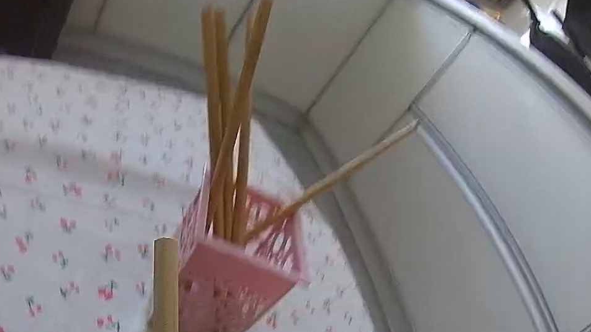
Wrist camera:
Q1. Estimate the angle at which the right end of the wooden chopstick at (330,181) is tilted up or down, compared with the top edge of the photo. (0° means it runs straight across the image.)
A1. 34 degrees up.

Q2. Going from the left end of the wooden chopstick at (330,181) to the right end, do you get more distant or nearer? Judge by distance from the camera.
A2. More distant.

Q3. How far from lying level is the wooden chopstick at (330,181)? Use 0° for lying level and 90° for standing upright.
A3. 55 degrees.

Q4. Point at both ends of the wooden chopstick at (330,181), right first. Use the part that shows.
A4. (417,123) and (241,241)

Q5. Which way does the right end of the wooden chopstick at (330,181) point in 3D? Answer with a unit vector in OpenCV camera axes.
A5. [0.82, -0.56, 0.13]

